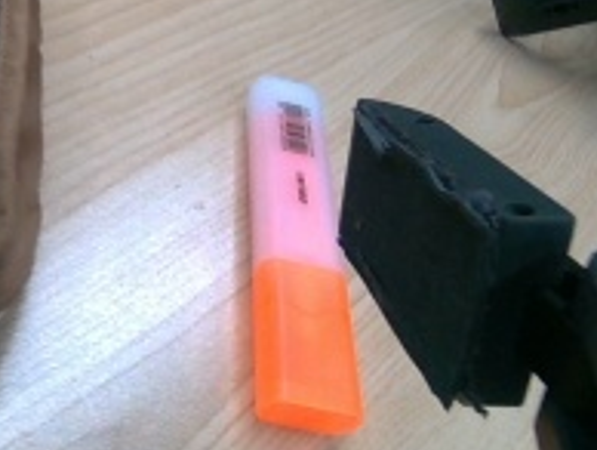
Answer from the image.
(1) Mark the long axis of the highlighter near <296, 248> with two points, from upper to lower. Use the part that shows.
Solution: <279, 76> and <313, 433>
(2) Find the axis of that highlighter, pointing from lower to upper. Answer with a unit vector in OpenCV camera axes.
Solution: [-0.07, -0.77, 0.63]
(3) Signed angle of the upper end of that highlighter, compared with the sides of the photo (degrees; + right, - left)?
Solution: -5
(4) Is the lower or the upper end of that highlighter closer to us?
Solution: The lower end
